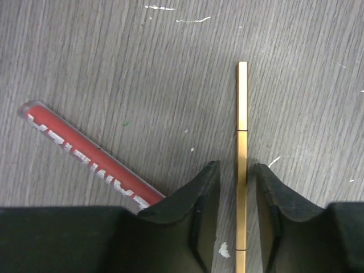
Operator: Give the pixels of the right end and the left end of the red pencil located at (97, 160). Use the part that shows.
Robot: (157, 206) and (23, 104)
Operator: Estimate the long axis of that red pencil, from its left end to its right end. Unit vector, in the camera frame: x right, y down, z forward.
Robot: x=0.77, y=0.62, z=-0.12
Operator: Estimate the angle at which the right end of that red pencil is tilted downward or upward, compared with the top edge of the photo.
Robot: 37° down
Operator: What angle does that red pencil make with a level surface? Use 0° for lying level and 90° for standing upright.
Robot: 1°
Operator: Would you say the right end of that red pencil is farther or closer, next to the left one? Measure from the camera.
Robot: Closer
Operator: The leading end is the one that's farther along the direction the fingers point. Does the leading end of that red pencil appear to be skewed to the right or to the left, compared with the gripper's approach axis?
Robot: Left
